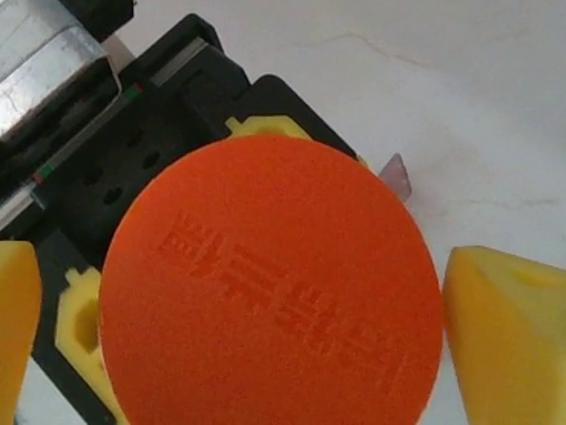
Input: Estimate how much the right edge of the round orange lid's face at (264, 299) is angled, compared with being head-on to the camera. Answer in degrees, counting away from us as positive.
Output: 7
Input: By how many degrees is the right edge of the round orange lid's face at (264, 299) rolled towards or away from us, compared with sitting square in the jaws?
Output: 4 degrees away
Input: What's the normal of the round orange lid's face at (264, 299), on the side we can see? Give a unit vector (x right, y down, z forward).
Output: x=0.14, y=-0.16, z=-0.98
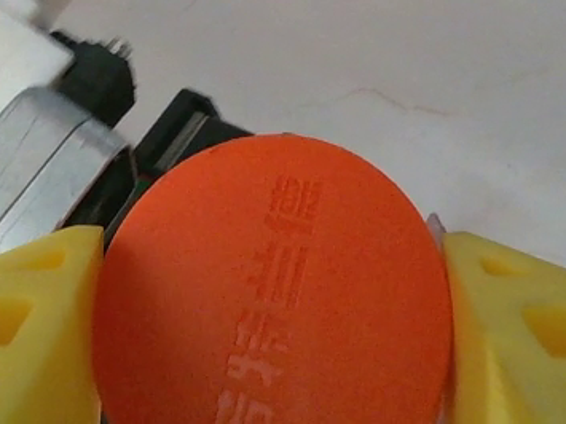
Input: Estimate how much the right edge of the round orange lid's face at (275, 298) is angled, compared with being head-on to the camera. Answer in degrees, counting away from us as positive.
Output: 0
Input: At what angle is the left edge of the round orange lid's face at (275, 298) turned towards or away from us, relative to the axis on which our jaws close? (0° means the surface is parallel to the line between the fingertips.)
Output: 0 degrees
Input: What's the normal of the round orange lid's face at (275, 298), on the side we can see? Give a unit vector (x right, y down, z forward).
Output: x=0.02, y=-0.28, z=-0.96
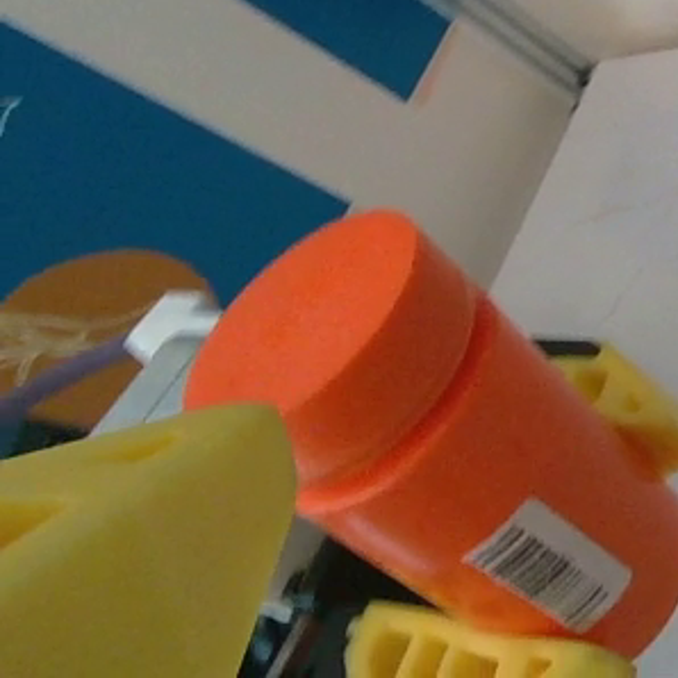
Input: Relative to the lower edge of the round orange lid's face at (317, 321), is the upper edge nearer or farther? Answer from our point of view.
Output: Farther
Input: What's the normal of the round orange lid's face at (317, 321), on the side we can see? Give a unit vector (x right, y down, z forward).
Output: x=-0.63, y=-0.57, z=-0.53
